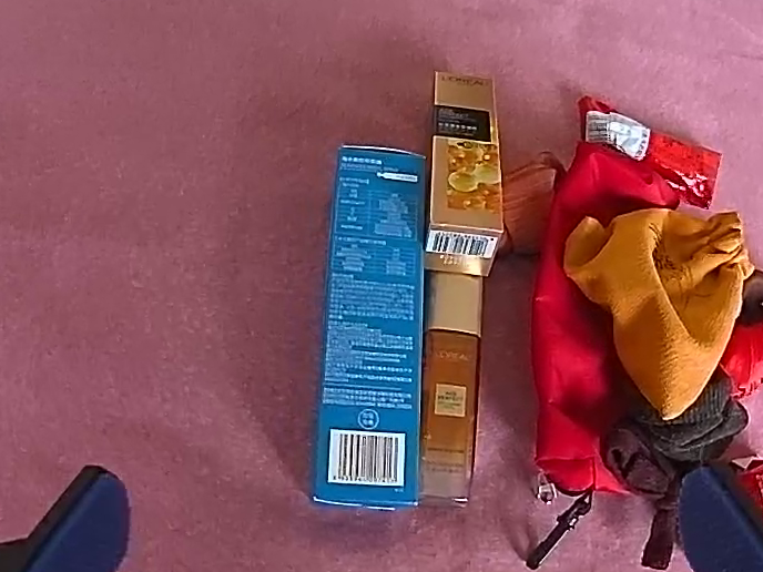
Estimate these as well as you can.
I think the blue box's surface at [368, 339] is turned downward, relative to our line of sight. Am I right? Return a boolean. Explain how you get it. Normal (right, down, forward): (0.13, -0.35, -0.93)
Result: False
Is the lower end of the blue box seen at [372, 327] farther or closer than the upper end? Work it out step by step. Ends: lower [364, 507]; upper [381, 147]
Axis, upper to lower (right, down, forward): (-0.04, 0.93, -0.36)
Result: Closer.
